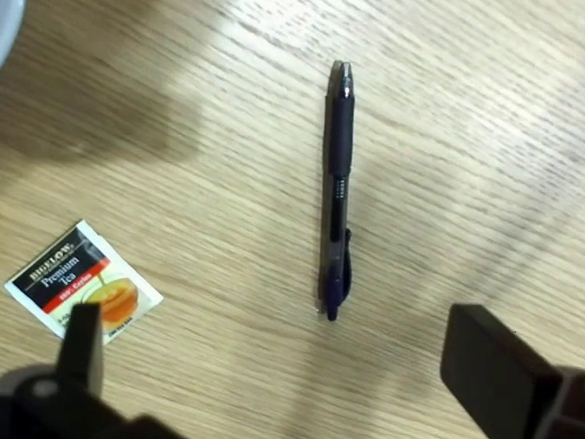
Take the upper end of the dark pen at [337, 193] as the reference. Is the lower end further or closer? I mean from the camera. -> further
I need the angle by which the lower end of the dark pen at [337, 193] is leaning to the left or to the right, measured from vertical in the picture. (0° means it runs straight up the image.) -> to the left by 1°
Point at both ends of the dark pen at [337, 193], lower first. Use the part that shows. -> [334, 320] and [340, 60]
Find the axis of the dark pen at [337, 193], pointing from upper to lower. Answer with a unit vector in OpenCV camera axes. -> (0.01, 0.90, 0.43)
